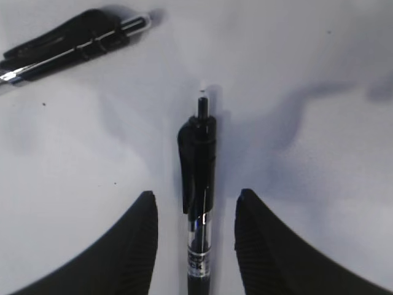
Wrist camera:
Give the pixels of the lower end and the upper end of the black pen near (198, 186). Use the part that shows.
(198, 294) and (199, 90)

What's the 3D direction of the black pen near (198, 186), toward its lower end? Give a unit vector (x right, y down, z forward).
x=0.00, y=0.92, z=0.40

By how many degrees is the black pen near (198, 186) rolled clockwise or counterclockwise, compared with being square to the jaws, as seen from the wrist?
0 degrees

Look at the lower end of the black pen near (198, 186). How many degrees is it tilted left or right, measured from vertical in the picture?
0 degrees

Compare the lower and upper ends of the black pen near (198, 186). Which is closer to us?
the upper end

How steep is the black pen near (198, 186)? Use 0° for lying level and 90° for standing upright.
2 degrees

